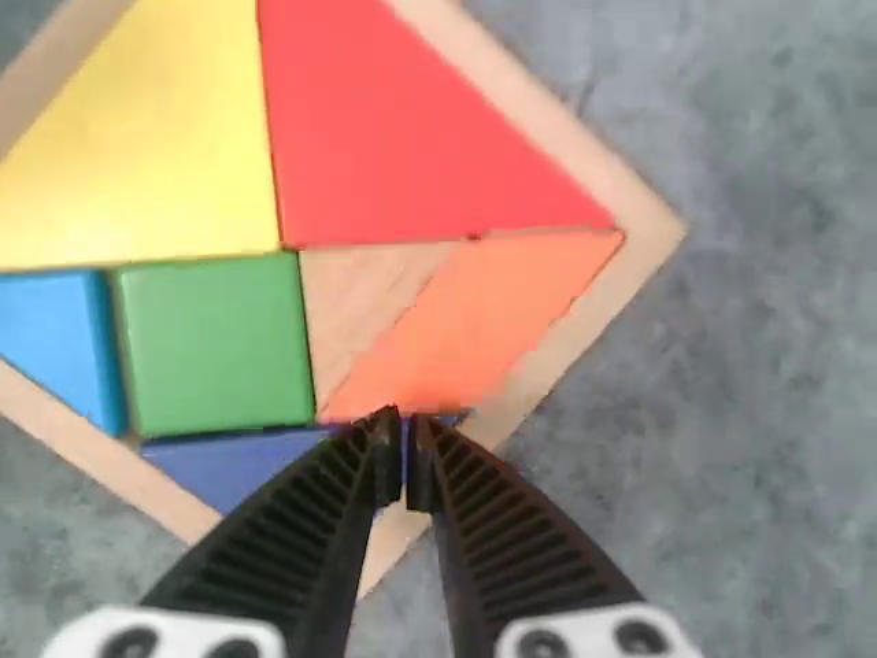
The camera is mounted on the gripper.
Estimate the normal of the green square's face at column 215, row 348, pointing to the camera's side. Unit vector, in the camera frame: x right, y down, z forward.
[0.09, 0.15, -0.98]
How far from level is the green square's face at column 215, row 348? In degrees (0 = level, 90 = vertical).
0°
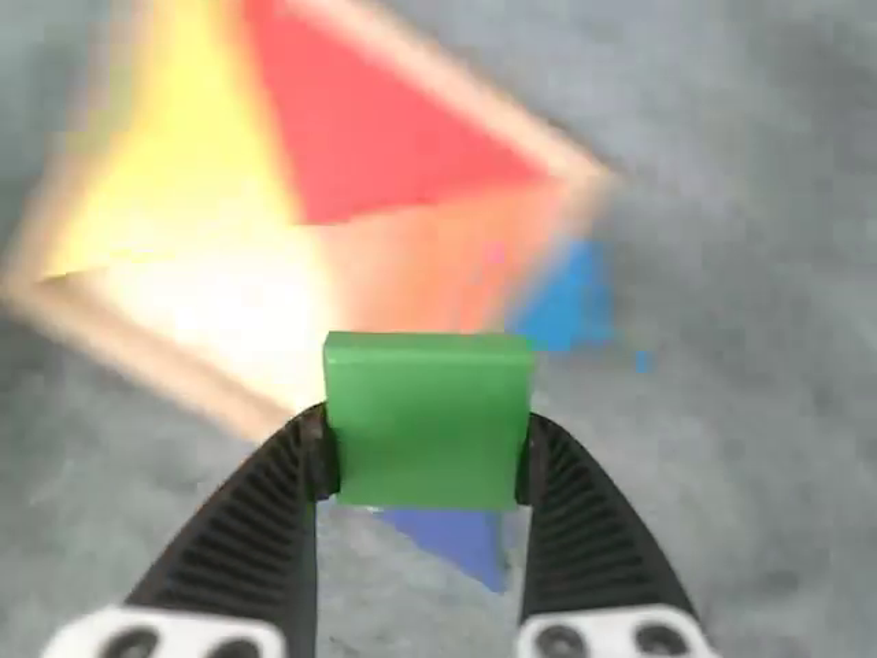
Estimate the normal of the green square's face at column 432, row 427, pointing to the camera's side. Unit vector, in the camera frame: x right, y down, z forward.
[-0.05, 0.44, -0.90]
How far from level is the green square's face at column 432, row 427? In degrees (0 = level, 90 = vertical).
14°
